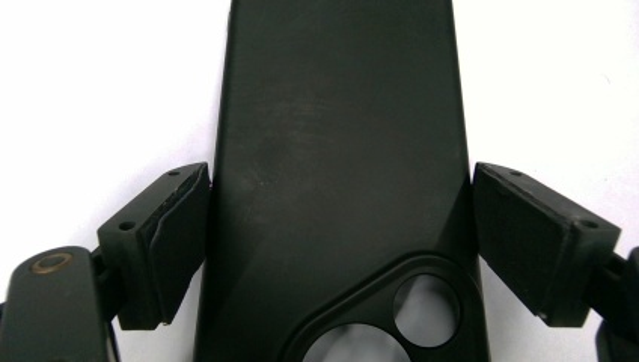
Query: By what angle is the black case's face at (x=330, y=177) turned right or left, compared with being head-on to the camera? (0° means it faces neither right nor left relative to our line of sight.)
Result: Right by 4°.
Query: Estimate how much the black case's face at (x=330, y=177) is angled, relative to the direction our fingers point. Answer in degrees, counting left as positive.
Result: -2
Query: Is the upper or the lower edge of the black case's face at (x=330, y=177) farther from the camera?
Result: Upper.
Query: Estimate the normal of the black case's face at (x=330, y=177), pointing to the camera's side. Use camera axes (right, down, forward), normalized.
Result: x=0.03, y=-0.23, z=-0.97
